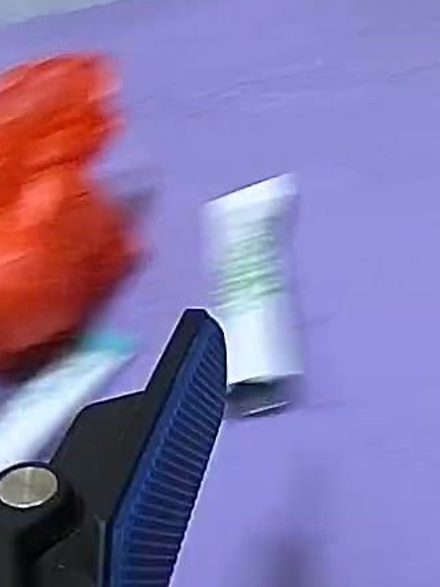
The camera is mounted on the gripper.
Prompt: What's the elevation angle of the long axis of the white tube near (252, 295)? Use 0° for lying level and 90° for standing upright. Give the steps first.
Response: Ends: upper (241, 177); lower (265, 412)
Axis, lower to upper (right, down, forward): (-0.02, -0.58, 0.81)
Up: (-0.23, -0.74, -0.63)
Result: 4°

